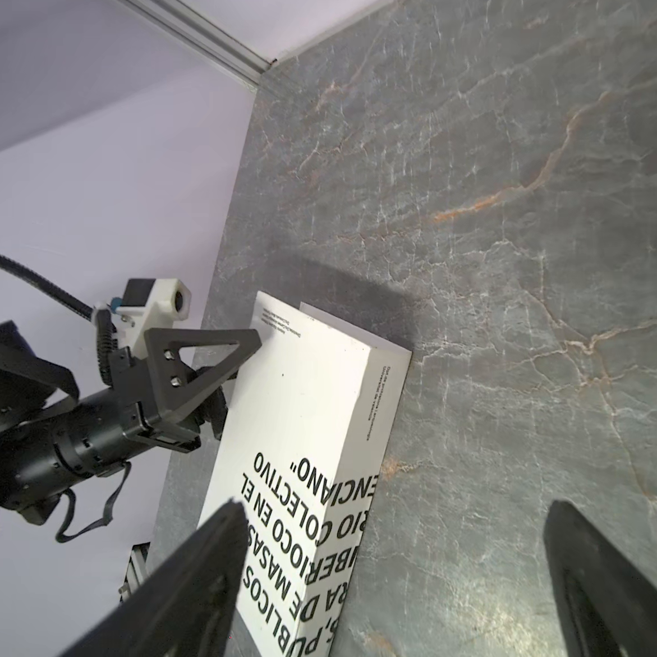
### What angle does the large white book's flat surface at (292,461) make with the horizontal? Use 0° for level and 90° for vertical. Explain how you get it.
Normal (right, down, forward): x=-0.76, y=-0.11, z=-0.64
Up: x=-0.80, y=-0.14, z=-0.59
Result: 4 degrees

